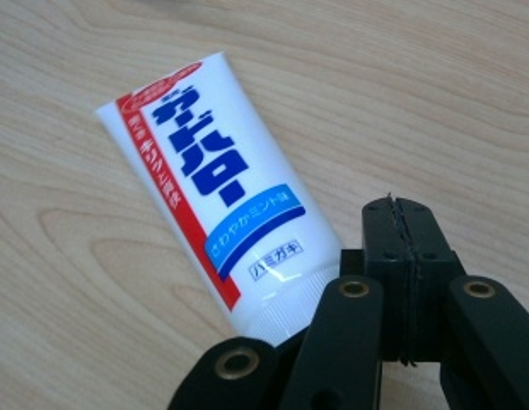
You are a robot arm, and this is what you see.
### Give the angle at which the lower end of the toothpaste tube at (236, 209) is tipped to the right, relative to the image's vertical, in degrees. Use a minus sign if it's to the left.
33

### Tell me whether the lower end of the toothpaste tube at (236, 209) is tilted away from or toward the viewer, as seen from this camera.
Toward.

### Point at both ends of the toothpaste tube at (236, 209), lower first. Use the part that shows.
(311, 324) and (153, 79)

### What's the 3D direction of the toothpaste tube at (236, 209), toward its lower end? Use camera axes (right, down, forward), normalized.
[0.50, 0.76, -0.42]

